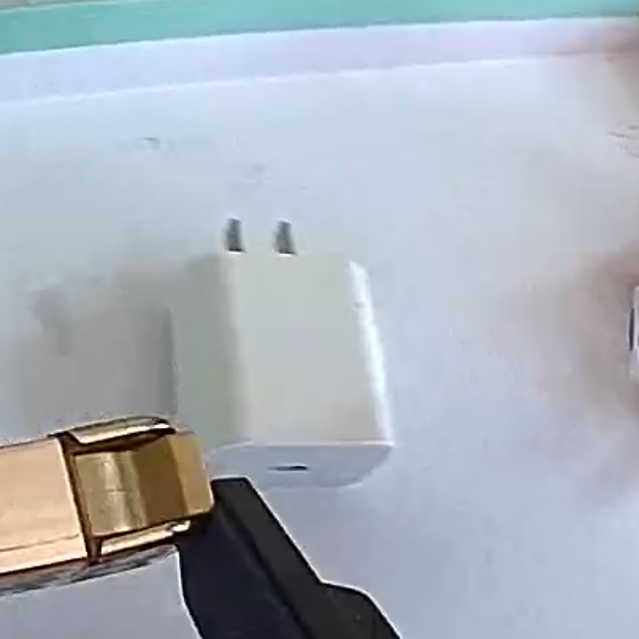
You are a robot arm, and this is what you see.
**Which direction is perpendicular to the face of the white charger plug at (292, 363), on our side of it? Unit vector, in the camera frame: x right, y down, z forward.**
(0.39, -0.45, -0.80)

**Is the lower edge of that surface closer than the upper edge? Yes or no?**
Yes.

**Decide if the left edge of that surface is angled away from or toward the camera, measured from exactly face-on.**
Toward.

